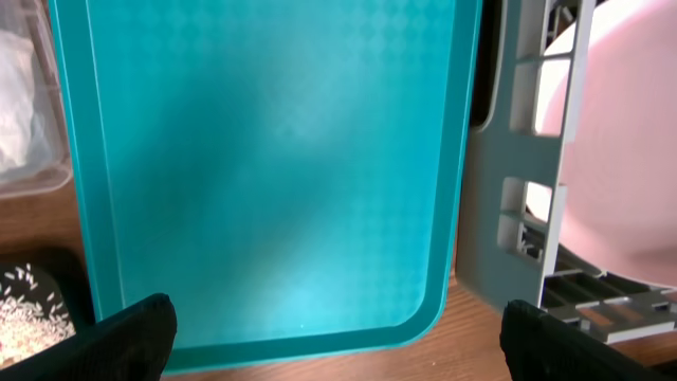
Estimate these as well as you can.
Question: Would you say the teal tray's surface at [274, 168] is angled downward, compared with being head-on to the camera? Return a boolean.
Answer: true

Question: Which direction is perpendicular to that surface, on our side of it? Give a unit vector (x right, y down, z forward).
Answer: (0.21, 0.23, -0.95)

